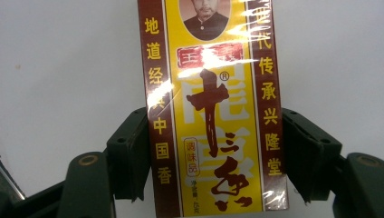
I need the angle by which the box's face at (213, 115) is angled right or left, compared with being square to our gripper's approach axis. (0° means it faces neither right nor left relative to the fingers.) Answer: 2 deg left.
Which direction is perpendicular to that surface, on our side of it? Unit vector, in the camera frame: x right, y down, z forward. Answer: (-0.03, -0.02, -1.00)
